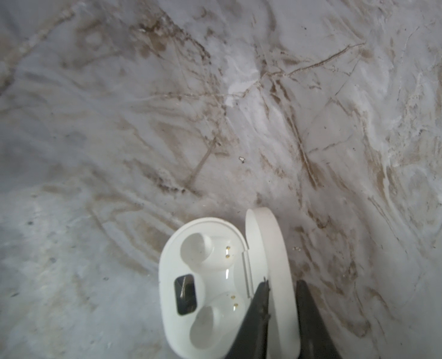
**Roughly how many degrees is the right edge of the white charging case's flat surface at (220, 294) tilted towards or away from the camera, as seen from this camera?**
2° away from the camera

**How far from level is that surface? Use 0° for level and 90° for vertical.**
7°

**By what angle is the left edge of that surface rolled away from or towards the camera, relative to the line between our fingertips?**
17° towards the camera

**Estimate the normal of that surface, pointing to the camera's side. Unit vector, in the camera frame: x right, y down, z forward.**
(0.02, -0.28, -0.96)

